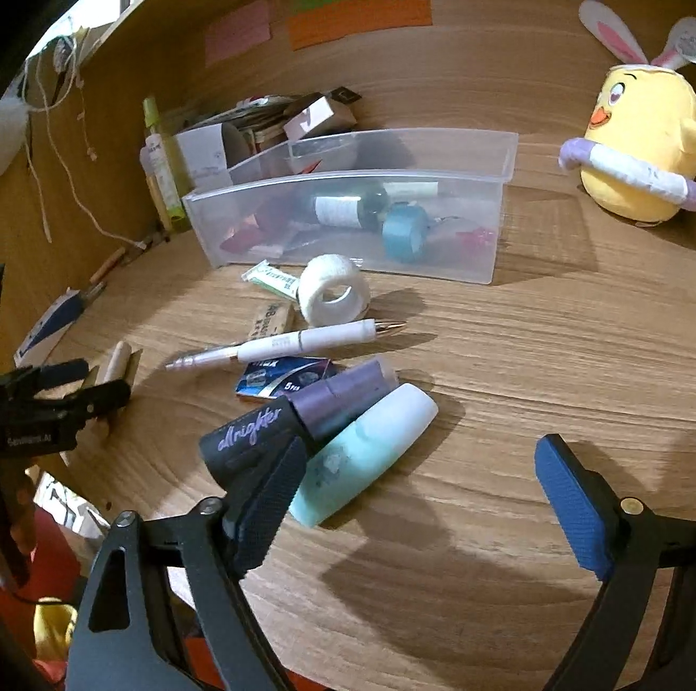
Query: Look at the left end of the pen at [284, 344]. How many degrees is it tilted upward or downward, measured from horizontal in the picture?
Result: down by 10°
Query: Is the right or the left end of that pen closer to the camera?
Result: right
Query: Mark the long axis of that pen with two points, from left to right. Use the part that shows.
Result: [165, 367] and [406, 324]
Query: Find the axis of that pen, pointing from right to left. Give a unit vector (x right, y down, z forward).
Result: x=-0.98, y=0.16, z=0.14
